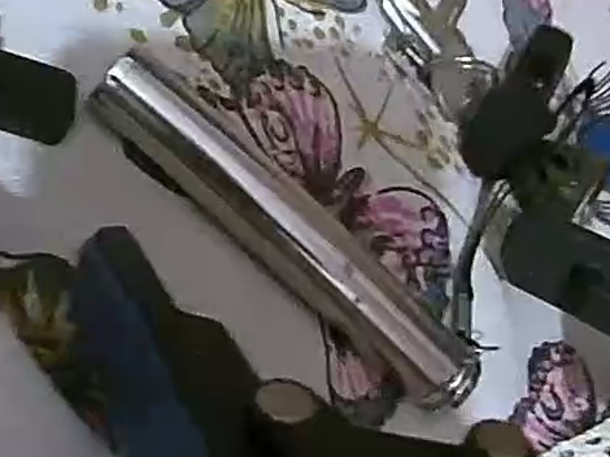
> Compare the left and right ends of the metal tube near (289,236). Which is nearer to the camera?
The left end
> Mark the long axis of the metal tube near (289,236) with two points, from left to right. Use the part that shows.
(102,77) and (465,398)
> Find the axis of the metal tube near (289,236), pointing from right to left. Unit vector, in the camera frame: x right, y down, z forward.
[-0.74, -0.62, -0.26]
